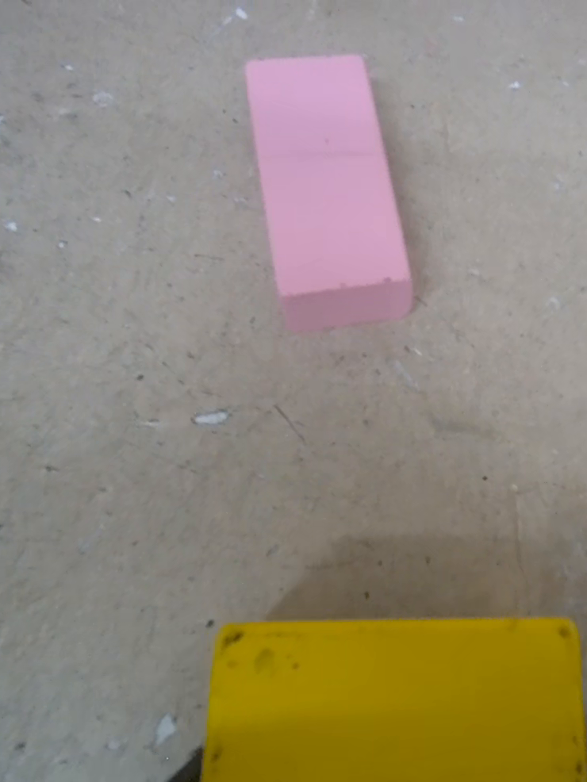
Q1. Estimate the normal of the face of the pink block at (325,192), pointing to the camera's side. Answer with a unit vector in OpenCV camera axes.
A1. (-0.14, -0.39, -0.91)

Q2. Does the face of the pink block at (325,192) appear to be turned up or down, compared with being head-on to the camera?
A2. up

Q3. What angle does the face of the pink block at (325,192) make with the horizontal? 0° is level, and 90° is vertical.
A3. 1 deg

